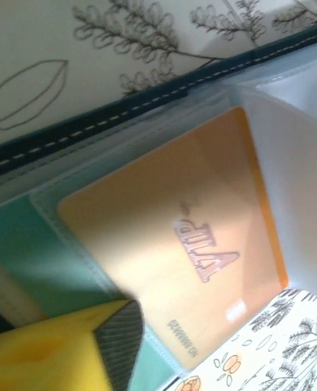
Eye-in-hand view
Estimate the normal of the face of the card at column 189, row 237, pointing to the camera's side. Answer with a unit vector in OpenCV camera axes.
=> [0.41, 0.34, -0.85]
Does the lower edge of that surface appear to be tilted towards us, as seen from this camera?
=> No.
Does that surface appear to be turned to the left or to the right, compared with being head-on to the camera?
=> Right.
